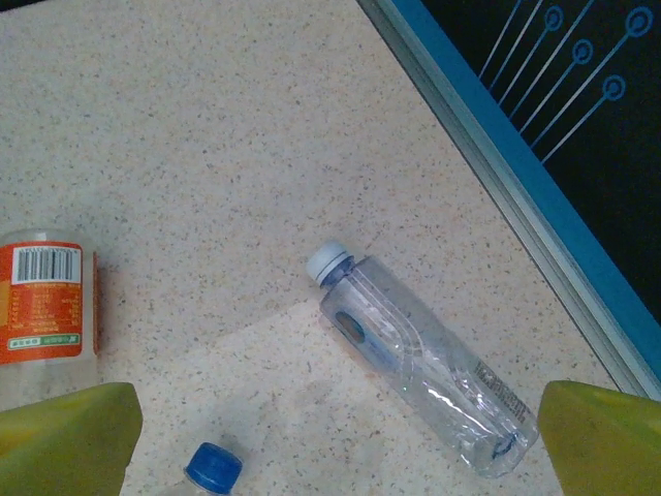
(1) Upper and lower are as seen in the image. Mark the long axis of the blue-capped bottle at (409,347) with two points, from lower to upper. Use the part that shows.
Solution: (517,464) and (319,249)
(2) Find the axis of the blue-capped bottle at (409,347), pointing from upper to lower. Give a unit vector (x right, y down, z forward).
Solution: [0.66, 0.71, -0.24]
